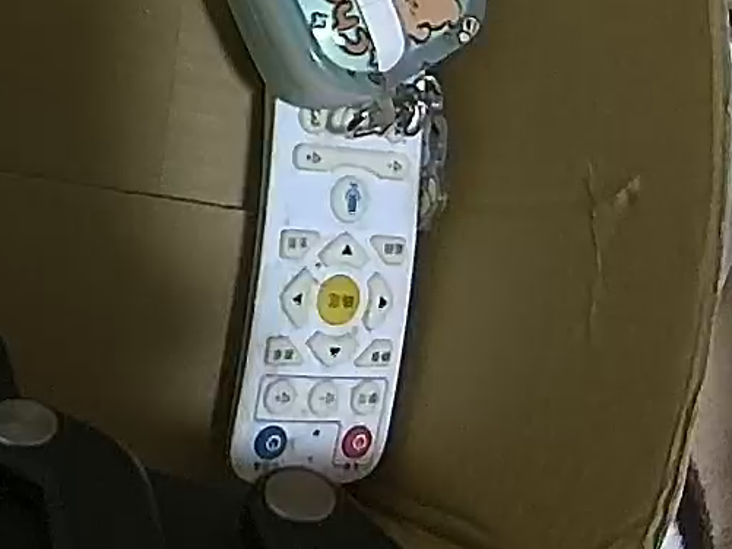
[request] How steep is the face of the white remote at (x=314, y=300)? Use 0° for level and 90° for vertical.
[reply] 3 deg
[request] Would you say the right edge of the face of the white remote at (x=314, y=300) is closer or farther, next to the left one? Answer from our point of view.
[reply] farther
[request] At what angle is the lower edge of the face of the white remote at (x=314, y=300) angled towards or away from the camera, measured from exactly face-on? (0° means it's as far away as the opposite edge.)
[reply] 4 deg away from the camera
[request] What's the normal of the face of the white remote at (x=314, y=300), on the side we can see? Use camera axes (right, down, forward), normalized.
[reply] [0.46, 0.04, -0.89]
